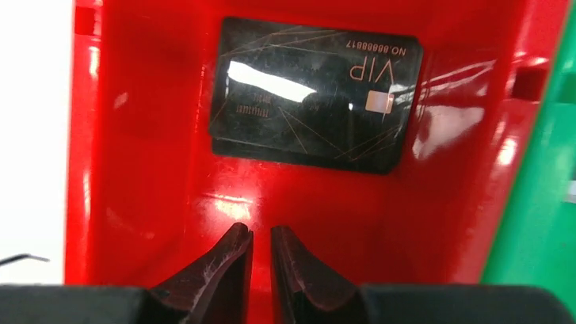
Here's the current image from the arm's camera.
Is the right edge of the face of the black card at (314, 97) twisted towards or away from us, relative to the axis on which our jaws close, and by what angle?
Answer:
8° towards us
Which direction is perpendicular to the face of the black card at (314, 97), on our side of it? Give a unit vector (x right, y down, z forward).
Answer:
(-0.07, 0.16, -0.98)
